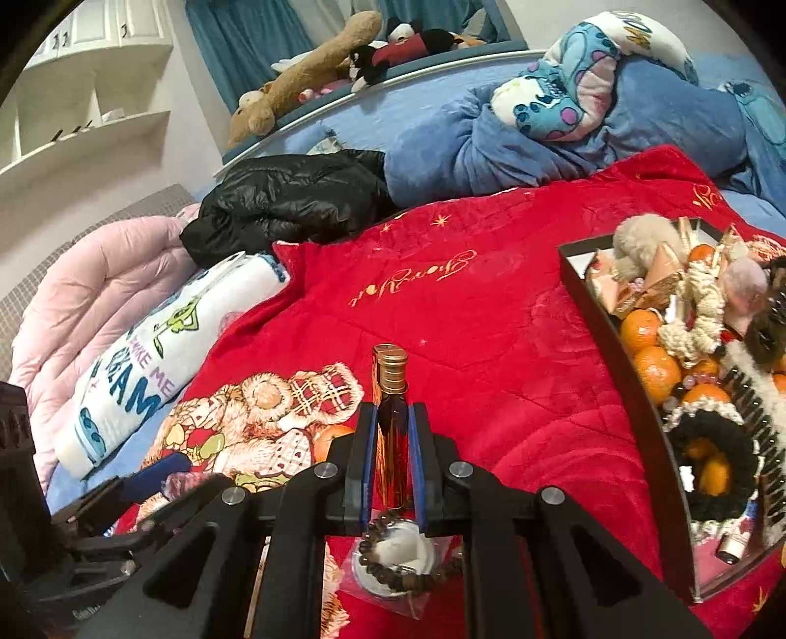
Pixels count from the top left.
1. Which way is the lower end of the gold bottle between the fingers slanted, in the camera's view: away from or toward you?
Away.
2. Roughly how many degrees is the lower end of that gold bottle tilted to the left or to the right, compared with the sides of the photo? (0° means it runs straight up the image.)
Right by 1°.
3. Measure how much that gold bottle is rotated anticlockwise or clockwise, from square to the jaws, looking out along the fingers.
Anticlockwise by 1°.
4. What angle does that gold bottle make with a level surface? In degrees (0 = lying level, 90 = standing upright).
59°.
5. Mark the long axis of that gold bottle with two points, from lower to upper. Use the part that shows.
(392, 508) and (390, 344)
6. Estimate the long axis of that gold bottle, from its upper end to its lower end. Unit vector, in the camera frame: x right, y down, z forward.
x=0.01, y=0.99, z=0.15
